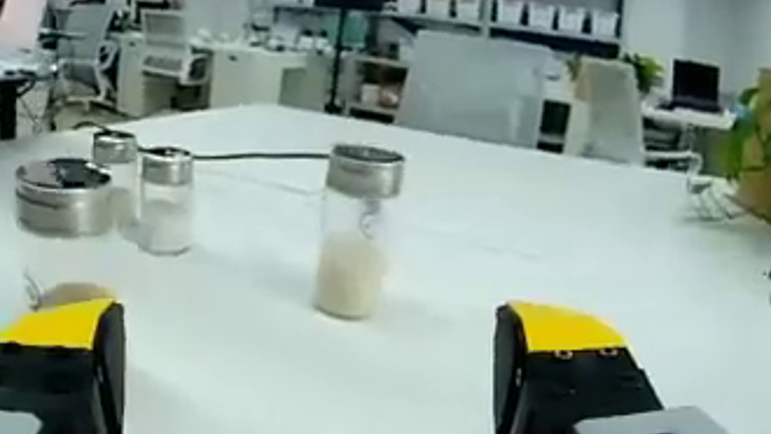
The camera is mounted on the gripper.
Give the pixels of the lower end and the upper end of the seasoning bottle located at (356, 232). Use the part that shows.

(347, 317) and (365, 146)

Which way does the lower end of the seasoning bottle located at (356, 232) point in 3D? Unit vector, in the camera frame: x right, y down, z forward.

[-0.10, 0.92, 0.38]

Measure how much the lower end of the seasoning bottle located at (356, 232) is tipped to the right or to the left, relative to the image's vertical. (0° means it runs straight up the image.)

6 degrees to the left

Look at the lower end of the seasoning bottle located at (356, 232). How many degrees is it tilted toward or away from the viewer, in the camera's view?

25 degrees away from the viewer

